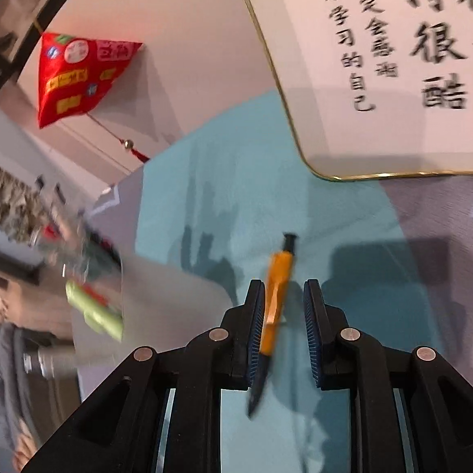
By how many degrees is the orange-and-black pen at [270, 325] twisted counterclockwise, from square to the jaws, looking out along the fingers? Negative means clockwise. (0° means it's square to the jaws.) -11
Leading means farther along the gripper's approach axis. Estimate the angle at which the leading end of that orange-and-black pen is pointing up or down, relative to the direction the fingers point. 60° up
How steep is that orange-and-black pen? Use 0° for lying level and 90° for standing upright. 3°
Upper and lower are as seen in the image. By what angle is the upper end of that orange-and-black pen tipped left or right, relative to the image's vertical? 10° right
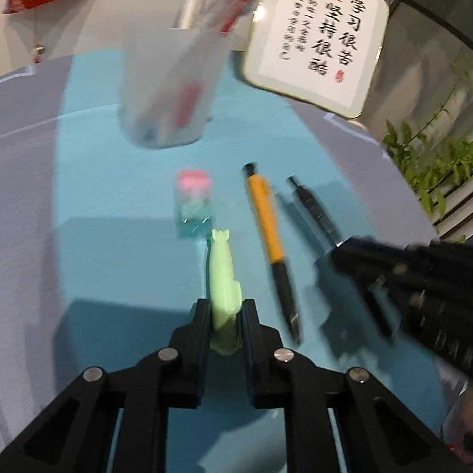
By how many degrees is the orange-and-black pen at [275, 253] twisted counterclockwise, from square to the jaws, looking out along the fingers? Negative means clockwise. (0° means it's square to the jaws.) 12
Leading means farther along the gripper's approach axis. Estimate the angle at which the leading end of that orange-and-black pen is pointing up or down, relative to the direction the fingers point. 50° up
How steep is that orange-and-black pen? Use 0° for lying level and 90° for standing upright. 0°
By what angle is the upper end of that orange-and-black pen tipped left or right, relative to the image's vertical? 14° left
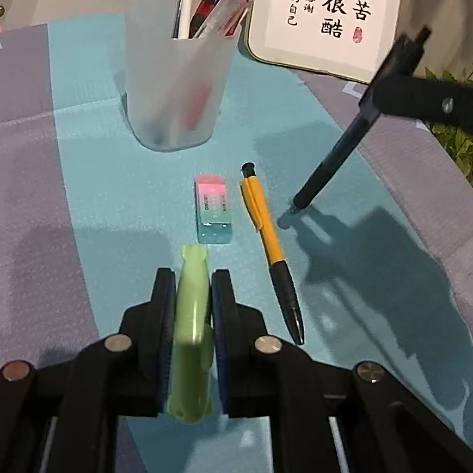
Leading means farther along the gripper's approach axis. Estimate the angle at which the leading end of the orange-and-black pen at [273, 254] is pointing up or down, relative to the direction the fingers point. 42° up
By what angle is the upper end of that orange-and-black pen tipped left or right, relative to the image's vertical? 18° left
